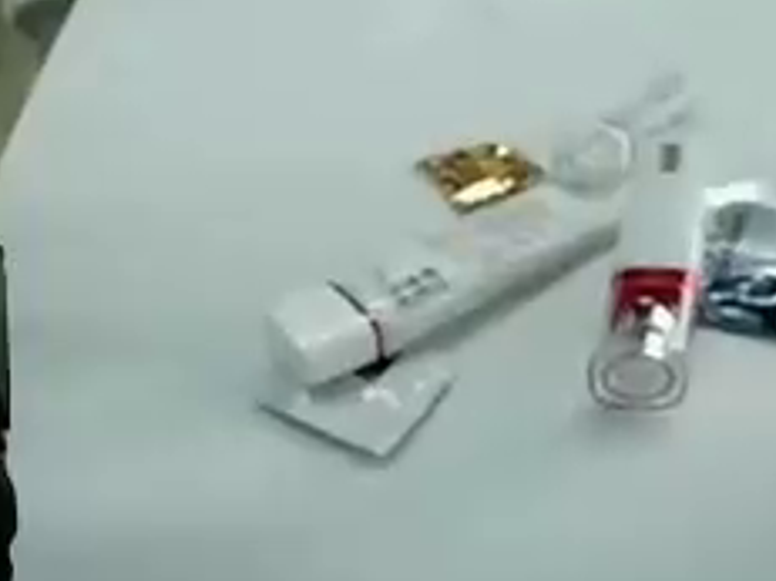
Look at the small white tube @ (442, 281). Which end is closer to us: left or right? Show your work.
Ends: right (608, 194); left (271, 355)
Axis, left to right (right, down, forward): x=0.80, y=-0.36, z=0.47
Result: Left

